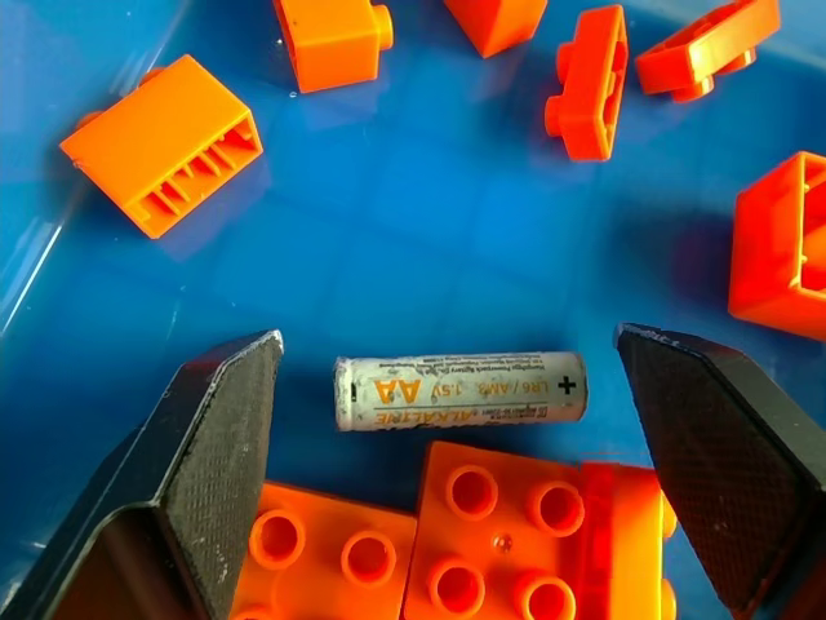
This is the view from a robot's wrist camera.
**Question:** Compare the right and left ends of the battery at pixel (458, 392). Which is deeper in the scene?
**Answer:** Right

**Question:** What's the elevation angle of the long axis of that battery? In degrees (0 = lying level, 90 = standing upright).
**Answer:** 0 deg

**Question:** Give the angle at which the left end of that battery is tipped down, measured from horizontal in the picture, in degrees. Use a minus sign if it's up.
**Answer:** 4

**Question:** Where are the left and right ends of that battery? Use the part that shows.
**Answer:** (334, 399) and (586, 383)

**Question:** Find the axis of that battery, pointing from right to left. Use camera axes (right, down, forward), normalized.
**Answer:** [-0.99, 0.04, -0.12]

